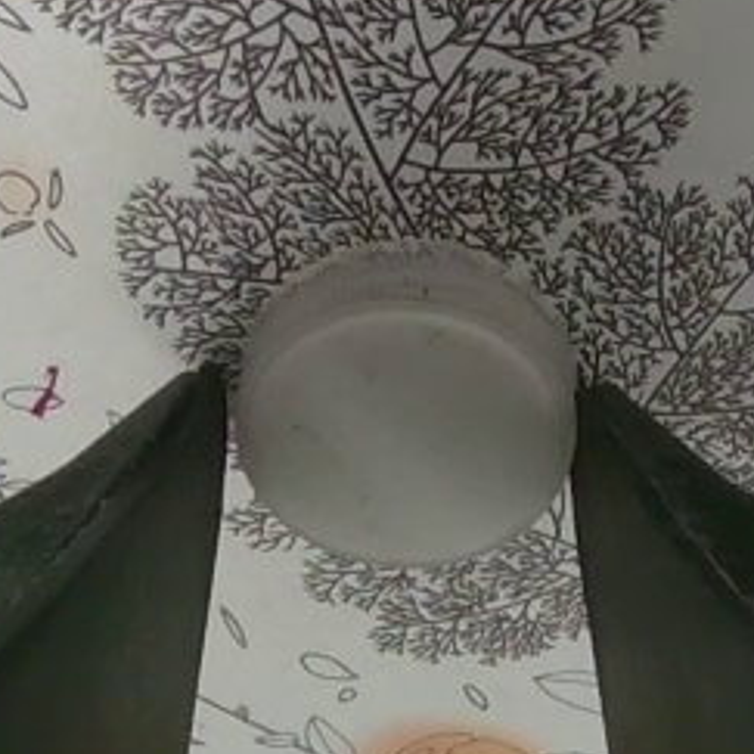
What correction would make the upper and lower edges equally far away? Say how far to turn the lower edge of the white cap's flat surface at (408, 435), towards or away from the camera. Turn it 31° towards the camera
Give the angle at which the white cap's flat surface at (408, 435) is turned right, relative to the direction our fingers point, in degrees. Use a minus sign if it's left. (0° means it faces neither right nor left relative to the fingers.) -3
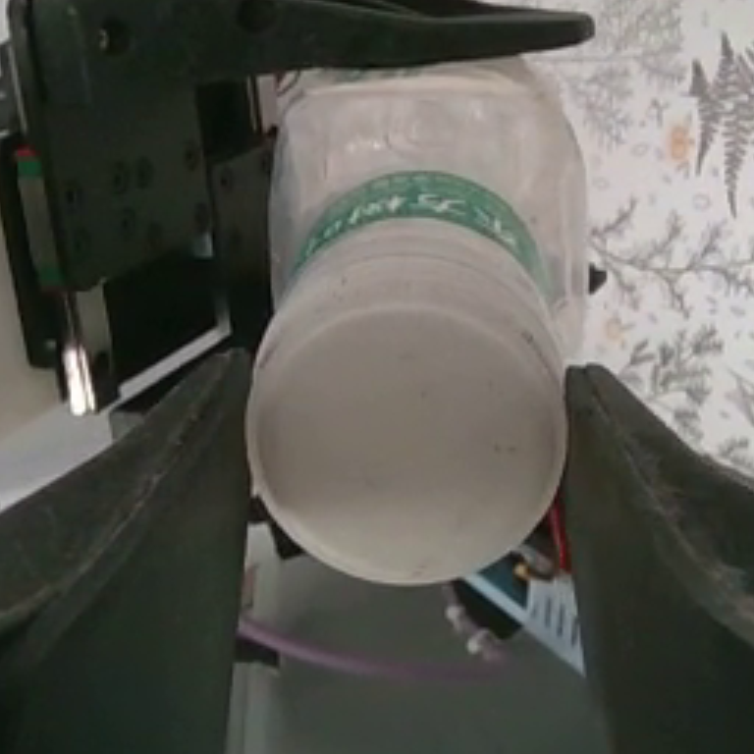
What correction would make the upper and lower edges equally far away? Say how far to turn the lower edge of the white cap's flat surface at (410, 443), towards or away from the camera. Turn it 26° towards the camera
